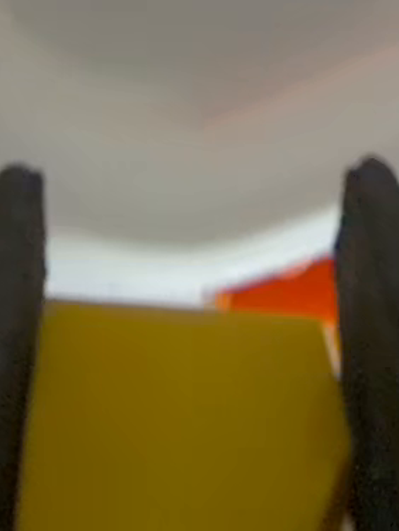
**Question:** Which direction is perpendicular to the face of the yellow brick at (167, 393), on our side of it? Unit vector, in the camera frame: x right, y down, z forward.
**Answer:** (0.32, -0.34, -0.89)

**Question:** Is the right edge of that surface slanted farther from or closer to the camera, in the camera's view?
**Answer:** farther

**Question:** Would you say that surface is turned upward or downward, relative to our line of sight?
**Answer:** up

